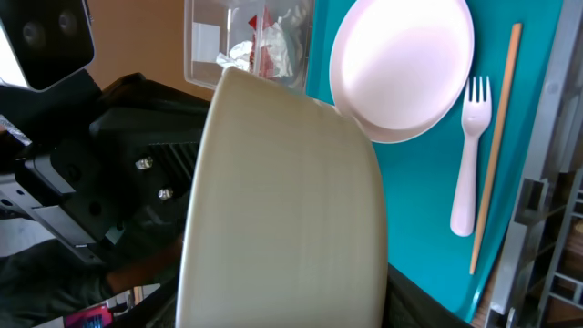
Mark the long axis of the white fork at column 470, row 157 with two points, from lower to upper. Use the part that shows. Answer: column 460, row 236 and column 480, row 76
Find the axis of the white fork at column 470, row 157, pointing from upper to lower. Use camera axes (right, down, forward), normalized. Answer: (-0.03, 0.98, 0.17)
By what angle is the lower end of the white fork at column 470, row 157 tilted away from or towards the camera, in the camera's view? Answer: 7 degrees away from the camera
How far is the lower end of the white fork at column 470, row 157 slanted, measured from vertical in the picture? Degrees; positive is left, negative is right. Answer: 7
